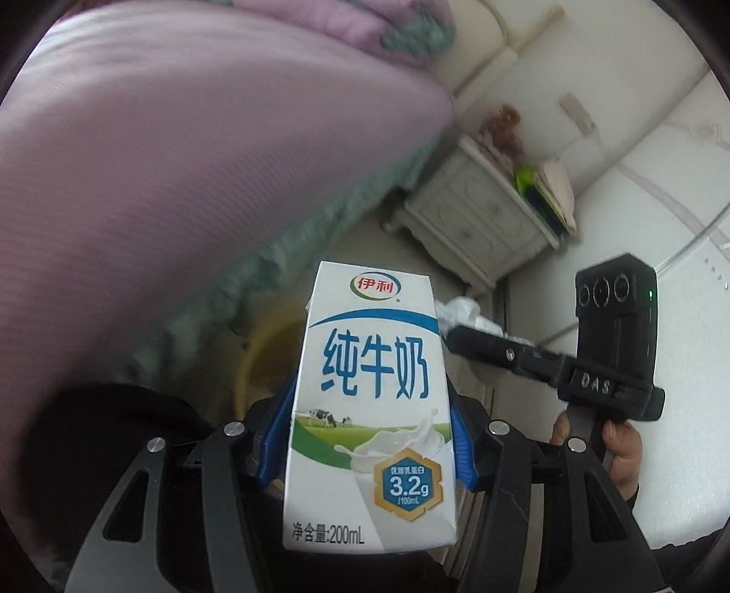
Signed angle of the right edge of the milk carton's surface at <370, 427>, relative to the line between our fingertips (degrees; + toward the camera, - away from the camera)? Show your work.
Normal (right, down, forward): (0.16, -0.65, -0.74)
Line between the fingertips: (1.00, 0.01, 0.01)
Result: -9
